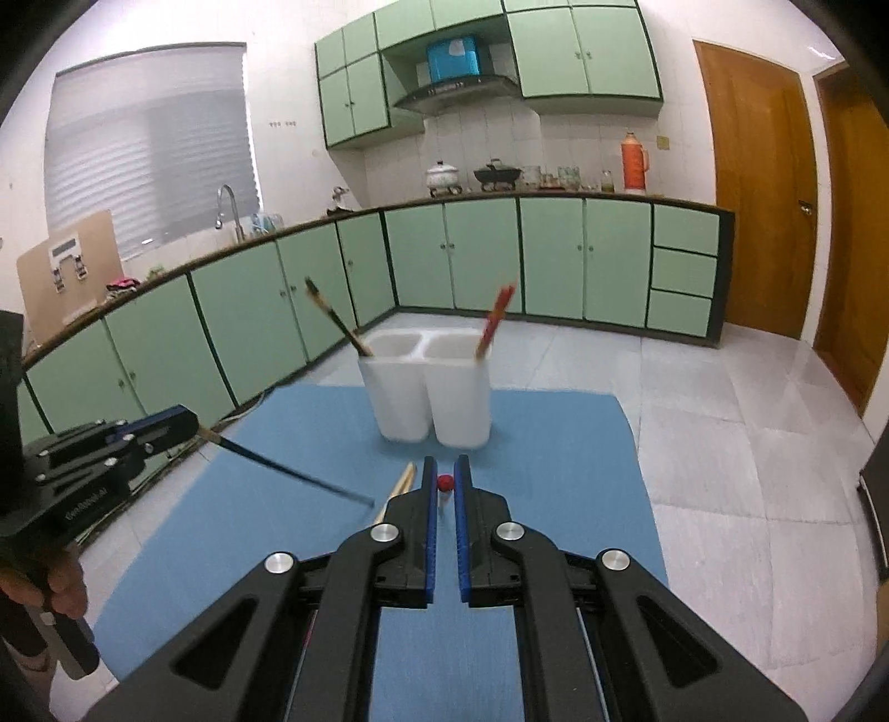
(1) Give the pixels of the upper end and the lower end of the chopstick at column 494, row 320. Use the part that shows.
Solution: column 511, row 281 and column 477, row 359
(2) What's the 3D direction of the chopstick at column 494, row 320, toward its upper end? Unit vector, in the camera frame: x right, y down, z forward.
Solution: x=0.19, y=-0.58, z=-0.79
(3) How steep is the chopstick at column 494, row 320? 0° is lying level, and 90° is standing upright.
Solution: 59°
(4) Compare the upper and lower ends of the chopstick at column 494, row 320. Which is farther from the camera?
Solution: The lower end
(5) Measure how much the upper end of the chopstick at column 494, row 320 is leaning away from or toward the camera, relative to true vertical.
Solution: 25° toward the camera
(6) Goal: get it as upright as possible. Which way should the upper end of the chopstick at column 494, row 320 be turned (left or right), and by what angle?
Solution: Turn it 21° left
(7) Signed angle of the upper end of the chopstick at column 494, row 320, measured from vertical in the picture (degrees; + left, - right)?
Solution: -24
